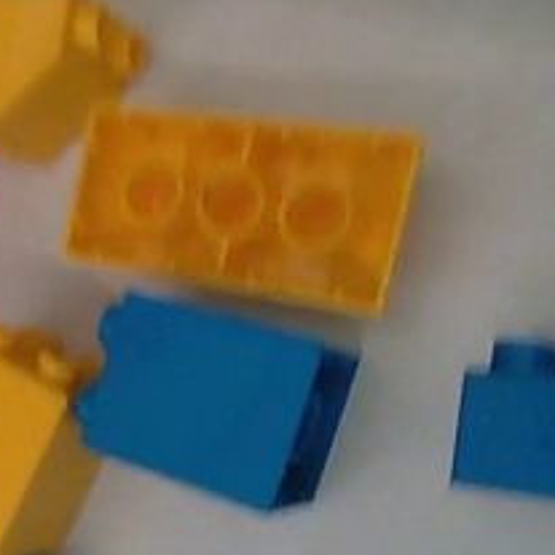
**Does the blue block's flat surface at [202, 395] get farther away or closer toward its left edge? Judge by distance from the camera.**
farther away

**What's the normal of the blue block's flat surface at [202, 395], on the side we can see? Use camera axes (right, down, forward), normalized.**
[-0.27, -0.14, -0.95]

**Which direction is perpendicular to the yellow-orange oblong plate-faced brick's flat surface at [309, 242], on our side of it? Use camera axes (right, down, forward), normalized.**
[-0.32, -0.12, -0.94]

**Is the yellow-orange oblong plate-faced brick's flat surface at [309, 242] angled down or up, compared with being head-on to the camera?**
up

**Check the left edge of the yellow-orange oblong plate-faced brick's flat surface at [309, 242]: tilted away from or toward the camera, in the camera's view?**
away

